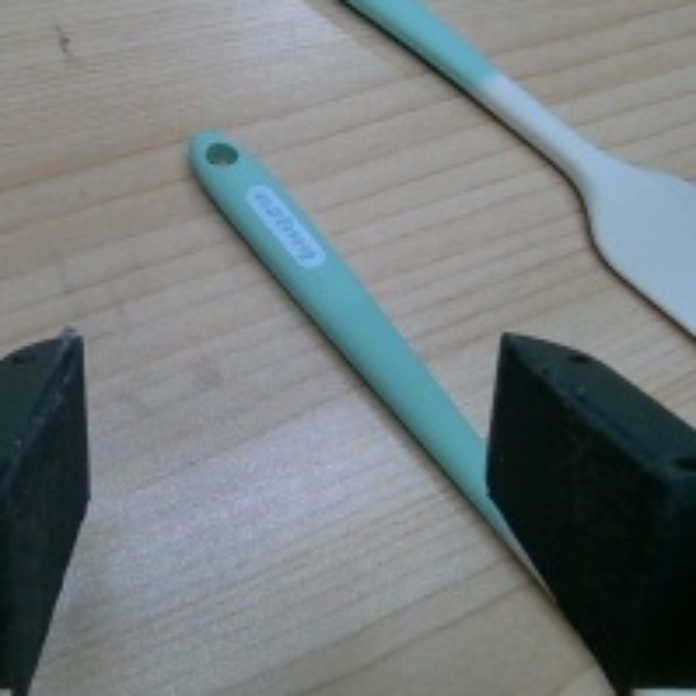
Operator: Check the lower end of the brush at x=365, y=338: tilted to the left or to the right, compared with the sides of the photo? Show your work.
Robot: Ends: lower x=543, y=561; upper x=200, y=132
Result: to the right
